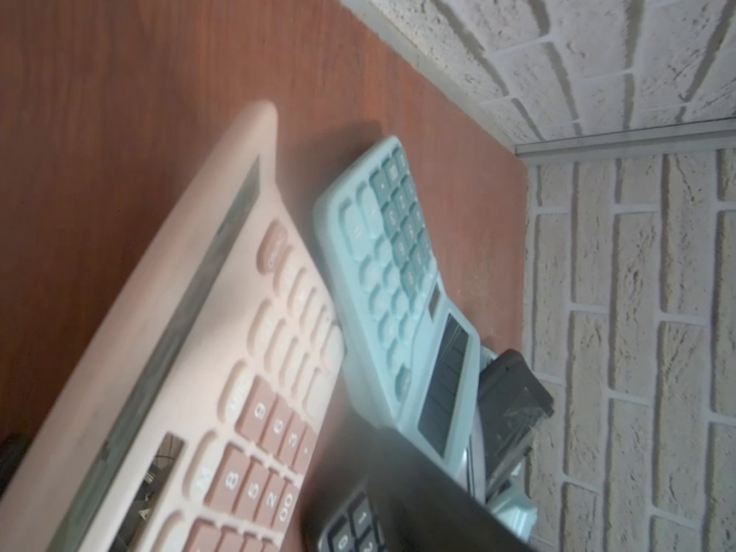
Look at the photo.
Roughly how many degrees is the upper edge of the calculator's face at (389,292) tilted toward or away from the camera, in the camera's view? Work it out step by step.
Normal (right, down, forward): (0.90, -0.05, -0.43)
Result: 5 degrees away
